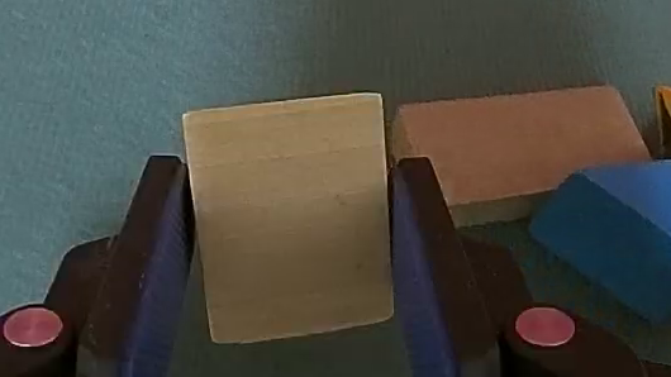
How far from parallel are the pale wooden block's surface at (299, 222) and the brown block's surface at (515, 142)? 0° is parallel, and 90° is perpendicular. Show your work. Normal (right, down, forward): x=0.14, y=0.33, z=-0.93
Other normal: x=0.15, y=-0.48, z=-0.86
Result: 48°
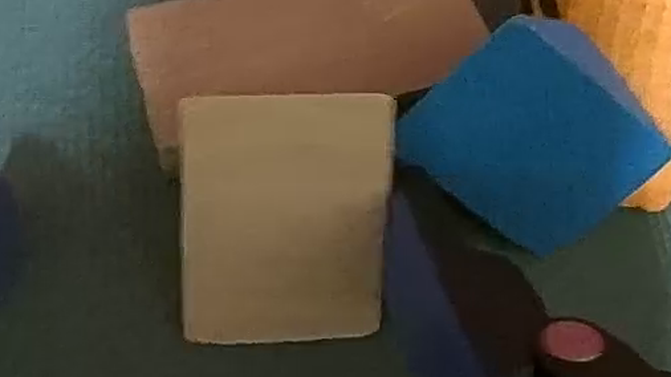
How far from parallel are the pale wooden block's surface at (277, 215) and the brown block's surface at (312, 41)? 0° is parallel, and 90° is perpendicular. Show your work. Normal (right, down, forward): x=0.08, y=0.26, z=-0.96
Other normal: x=0.15, y=-0.39, z=-0.91
Result: 39°
